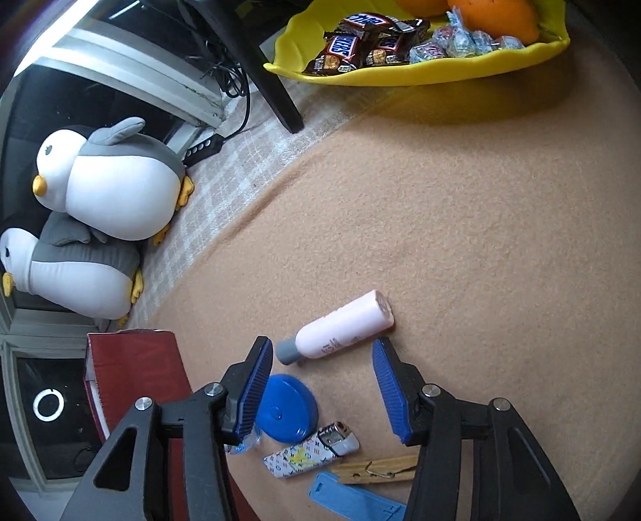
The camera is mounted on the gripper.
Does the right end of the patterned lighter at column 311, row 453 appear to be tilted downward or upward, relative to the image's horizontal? upward
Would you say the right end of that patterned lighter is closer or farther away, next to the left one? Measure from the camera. closer
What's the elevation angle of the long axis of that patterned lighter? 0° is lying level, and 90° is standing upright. 1 deg
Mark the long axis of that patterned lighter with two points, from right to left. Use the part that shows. column 353, row 431 and column 268, row 471
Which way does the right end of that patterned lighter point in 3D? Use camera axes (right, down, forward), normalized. [0.66, -0.72, -0.23]
